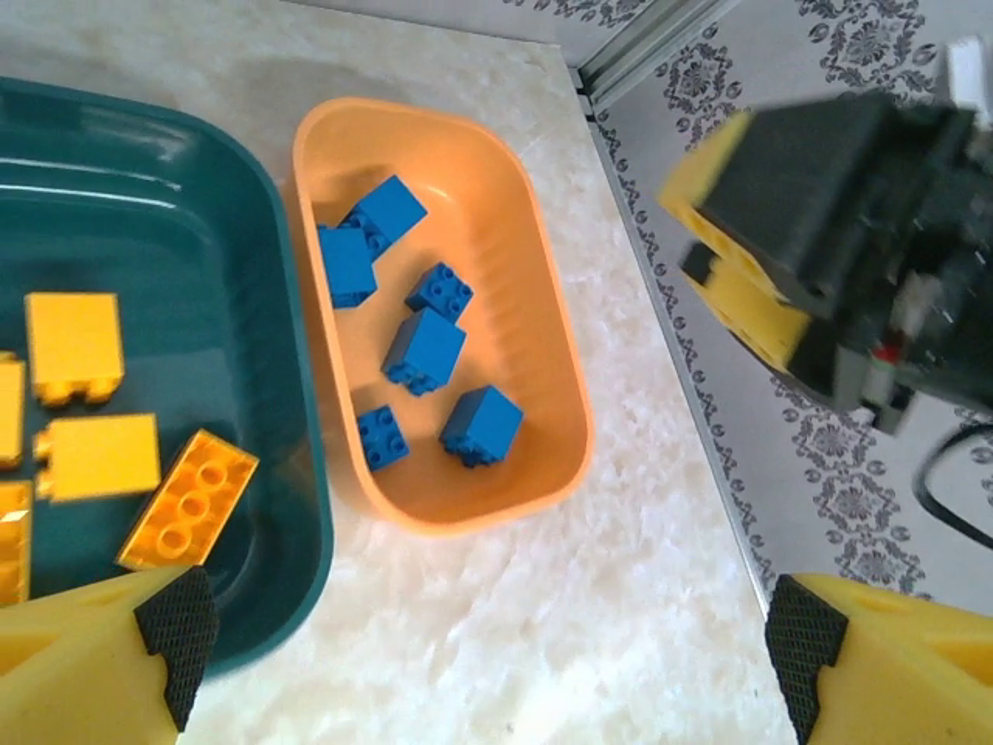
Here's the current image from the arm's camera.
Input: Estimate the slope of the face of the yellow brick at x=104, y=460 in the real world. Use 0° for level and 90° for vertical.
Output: 2°
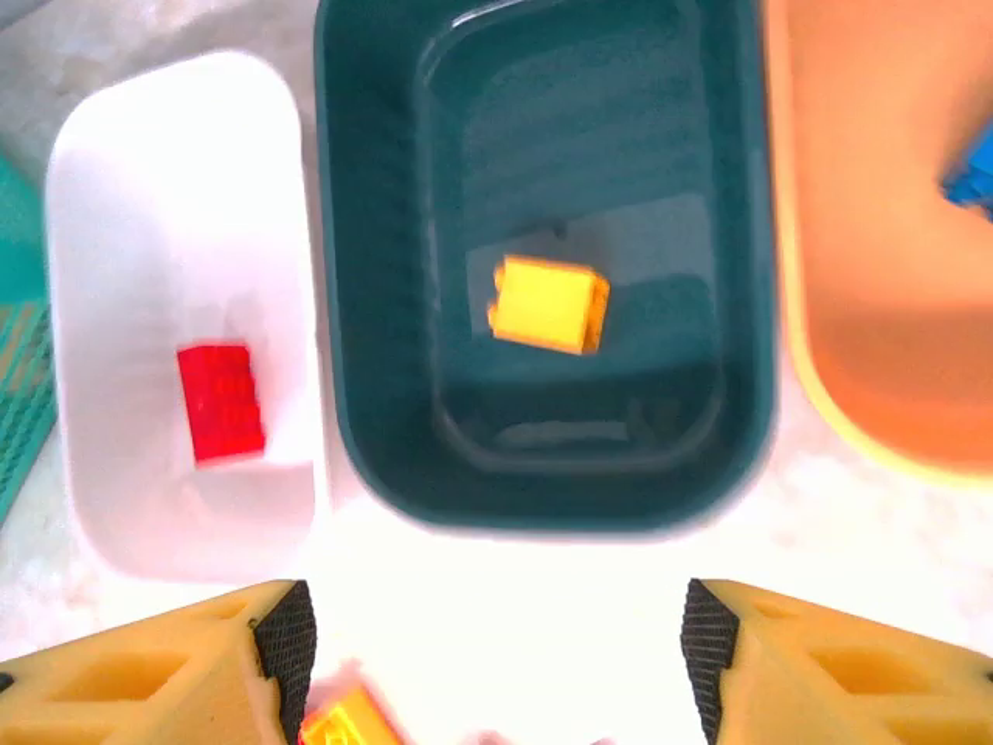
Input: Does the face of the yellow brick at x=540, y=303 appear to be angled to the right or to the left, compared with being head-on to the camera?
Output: Left
